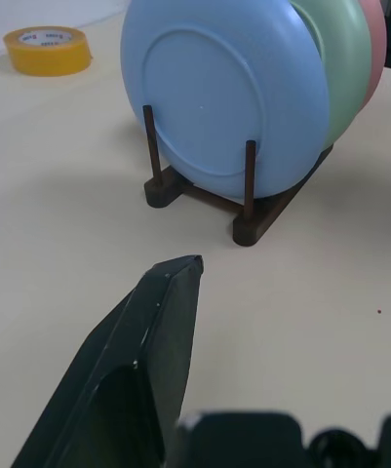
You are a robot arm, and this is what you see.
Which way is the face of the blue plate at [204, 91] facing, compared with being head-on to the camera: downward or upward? Down
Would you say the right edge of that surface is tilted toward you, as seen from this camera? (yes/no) Yes
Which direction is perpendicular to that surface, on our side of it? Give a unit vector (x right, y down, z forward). (-0.55, 0.59, -0.60)
